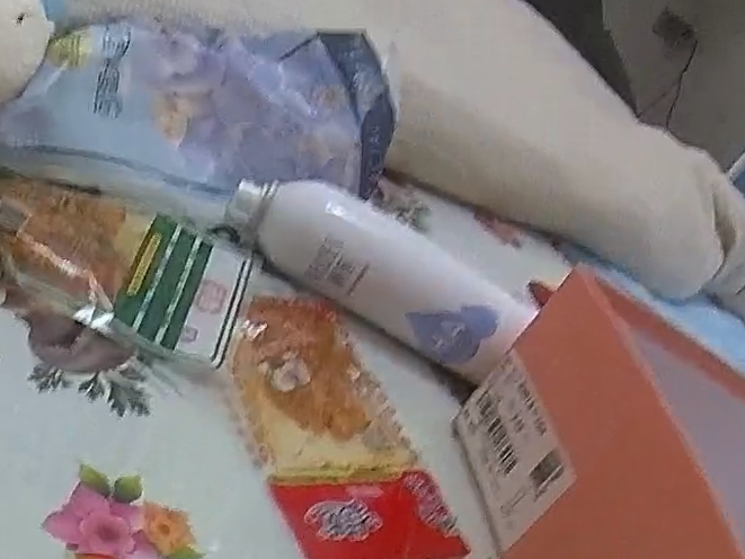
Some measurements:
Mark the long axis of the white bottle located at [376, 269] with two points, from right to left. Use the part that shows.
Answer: [510, 355] and [236, 191]
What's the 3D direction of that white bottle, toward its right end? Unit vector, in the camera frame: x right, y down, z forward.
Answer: (0.85, 0.50, 0.14)
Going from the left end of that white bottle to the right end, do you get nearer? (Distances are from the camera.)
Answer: No.
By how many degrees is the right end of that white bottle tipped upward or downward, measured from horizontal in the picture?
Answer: Down by 31°.
